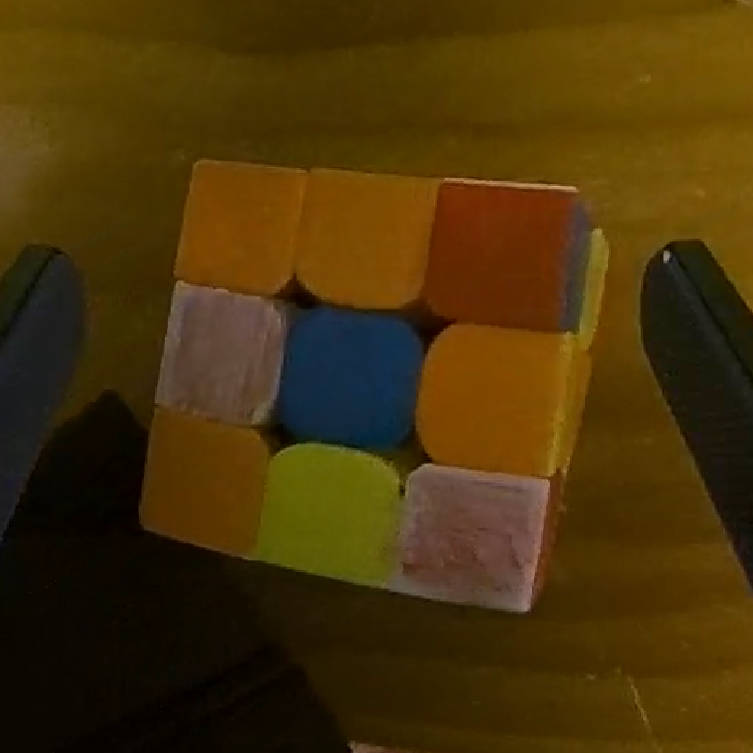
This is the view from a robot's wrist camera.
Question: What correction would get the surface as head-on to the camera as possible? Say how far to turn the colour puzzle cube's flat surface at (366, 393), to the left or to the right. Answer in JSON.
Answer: {"turn": "right", "degrees": 20}

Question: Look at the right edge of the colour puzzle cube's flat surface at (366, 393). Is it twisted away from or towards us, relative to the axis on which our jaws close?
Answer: towards

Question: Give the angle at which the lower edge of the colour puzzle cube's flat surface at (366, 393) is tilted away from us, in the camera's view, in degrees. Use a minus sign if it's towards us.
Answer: 4

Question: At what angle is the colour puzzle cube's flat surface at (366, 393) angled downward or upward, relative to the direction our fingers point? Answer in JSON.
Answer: {"direction": "up", "degrees": 35}

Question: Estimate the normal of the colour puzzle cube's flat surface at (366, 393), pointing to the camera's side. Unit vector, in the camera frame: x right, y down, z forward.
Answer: (-0.34, 0.04, -0.94)

